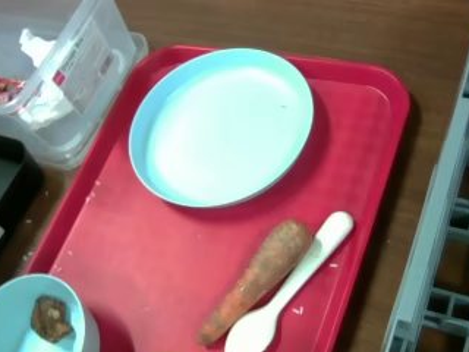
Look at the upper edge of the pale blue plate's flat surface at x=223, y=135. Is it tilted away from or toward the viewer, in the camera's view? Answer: away
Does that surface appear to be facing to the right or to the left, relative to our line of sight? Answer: left
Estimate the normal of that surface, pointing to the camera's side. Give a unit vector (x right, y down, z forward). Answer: [-0.27, -0.51, -0.82]
